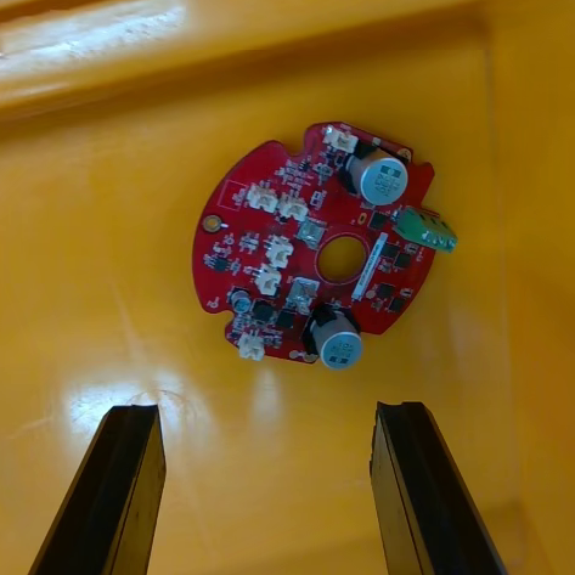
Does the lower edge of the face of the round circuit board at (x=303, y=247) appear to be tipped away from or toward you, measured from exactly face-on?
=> away from me
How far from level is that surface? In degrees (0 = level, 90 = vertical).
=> 9°
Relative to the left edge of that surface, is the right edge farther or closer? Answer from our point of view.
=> farther
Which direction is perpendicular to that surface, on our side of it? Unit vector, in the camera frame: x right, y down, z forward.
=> (0.24, 0.50, -0.83)
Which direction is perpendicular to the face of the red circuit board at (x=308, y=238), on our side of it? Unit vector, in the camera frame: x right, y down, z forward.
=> (0.23, 0.51, -0.83)
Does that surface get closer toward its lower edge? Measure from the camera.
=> no
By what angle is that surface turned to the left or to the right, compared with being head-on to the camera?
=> to the right by 18°
